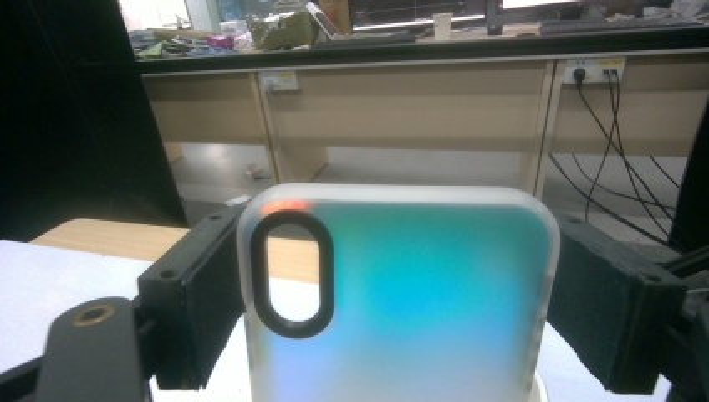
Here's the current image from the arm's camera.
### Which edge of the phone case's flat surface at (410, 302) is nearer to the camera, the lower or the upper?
The upper edge.

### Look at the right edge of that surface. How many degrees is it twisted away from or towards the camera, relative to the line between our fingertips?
0 degrees.

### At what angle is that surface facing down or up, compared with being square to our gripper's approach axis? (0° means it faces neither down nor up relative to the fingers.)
Down by 1 degree.

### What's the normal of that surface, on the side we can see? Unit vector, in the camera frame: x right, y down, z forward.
(0.00, 0.33, -0.94)

